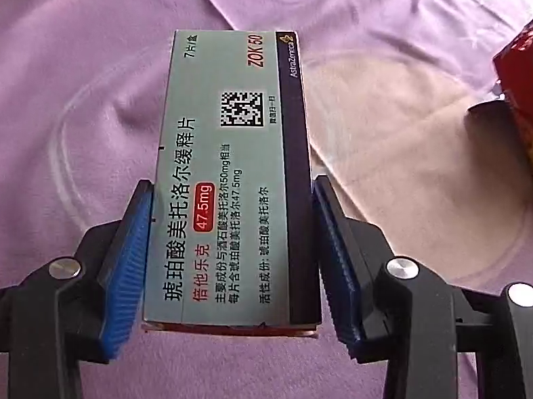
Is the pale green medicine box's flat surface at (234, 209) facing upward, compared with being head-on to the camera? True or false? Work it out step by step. Normal (right, down, forward): x=0.01, y=-0.38, z=-0.92
Result: true
